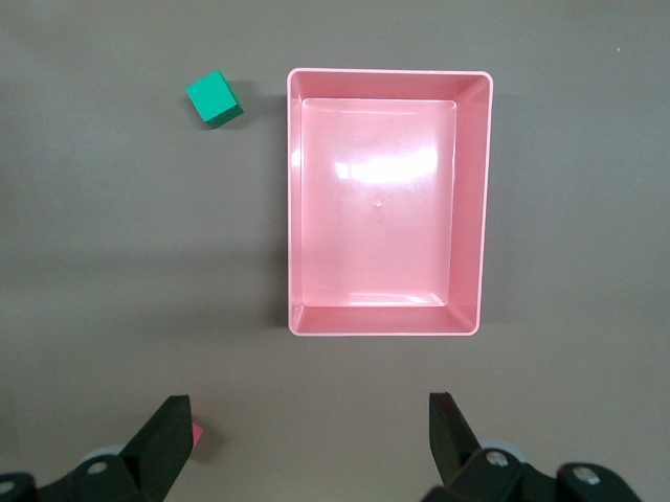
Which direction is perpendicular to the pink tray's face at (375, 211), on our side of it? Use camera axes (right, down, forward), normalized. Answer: x=0.01, y=0.14, z=-0.99
